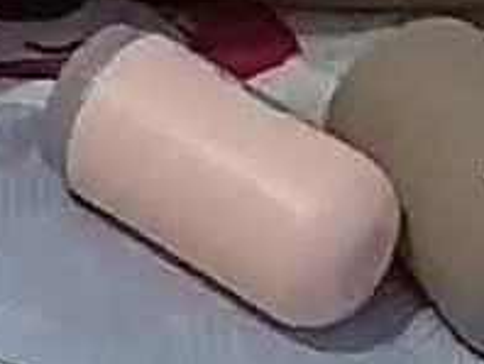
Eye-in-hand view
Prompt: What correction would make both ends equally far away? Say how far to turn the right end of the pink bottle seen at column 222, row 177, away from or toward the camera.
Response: turn it away from the camera by 18 degrees

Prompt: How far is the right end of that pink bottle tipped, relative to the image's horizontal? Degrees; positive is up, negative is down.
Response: -32

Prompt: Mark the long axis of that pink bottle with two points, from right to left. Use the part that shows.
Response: column 383, row 279 and column 59, row 78

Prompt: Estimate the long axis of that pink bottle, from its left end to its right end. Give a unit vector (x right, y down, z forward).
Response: [0.82, 0.49, -0.30]

